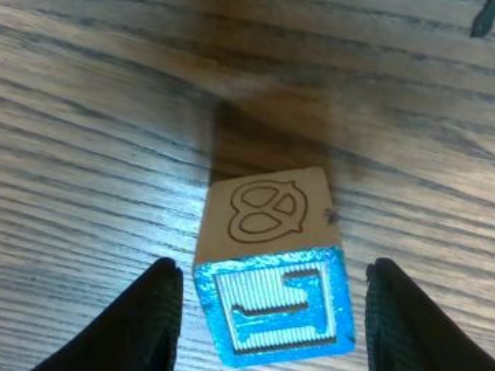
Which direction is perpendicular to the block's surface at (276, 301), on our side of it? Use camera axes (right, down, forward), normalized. [-0.04, 0.48, -0.88]
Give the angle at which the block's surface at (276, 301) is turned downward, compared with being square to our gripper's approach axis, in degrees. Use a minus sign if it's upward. -5
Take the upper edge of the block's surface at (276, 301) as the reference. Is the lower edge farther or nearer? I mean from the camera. farther
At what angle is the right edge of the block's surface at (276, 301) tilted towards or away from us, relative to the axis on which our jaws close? 0 degrees
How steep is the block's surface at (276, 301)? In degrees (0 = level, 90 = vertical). 2 degrees
